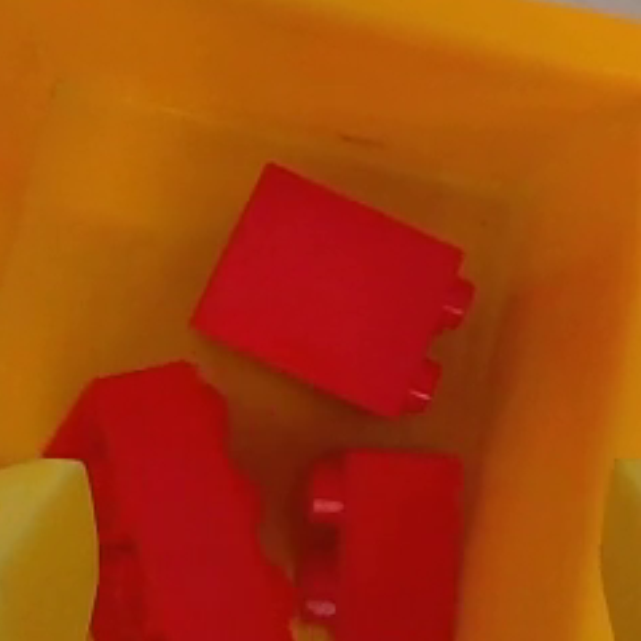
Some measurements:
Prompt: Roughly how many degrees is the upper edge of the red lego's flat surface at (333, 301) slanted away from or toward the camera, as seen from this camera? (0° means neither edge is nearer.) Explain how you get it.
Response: Normal (right, down, forward): x=0.06, y=-0.03, z=-1.00
Result: 3° away

